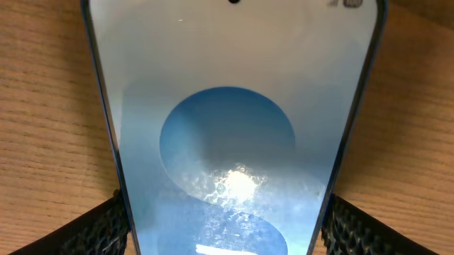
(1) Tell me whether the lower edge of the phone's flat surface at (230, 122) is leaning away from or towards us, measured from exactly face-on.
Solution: away from us
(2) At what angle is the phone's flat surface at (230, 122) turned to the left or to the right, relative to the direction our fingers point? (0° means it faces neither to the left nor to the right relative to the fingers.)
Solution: 0°
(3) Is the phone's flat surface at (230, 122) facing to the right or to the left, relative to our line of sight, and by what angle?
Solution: 0°
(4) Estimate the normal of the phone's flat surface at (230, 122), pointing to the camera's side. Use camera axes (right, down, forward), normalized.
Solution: (-0.02, 0.39, -0.92)
